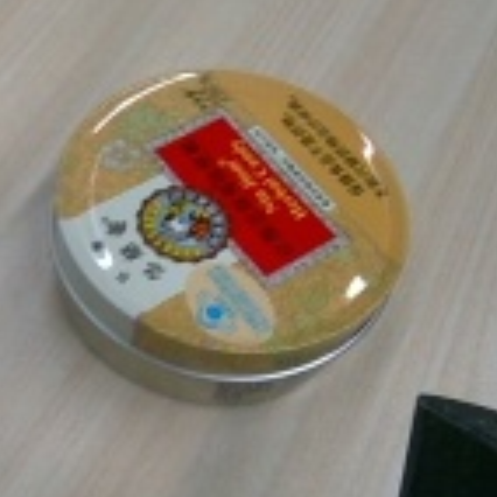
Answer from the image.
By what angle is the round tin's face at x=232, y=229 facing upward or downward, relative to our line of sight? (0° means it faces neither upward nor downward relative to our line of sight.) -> Upward by 37 degrees.
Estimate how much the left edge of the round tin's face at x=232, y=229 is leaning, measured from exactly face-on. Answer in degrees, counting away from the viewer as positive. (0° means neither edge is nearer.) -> -16
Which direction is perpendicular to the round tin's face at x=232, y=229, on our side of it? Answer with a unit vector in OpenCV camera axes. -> [0.24, -0.57, -0.79]
